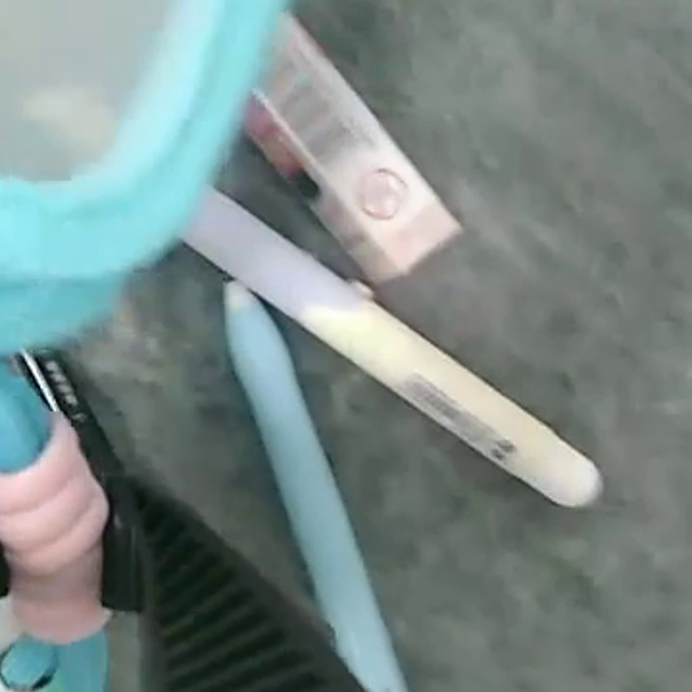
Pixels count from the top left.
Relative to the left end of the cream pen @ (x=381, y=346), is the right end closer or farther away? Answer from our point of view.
Farther away.

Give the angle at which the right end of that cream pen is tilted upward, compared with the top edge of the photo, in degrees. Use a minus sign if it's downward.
-36

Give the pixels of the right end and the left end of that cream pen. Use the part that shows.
(x=594, y=499) and (x=194, y=211)

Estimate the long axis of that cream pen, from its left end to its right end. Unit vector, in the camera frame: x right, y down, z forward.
[0.78, 0.58, 0.23]

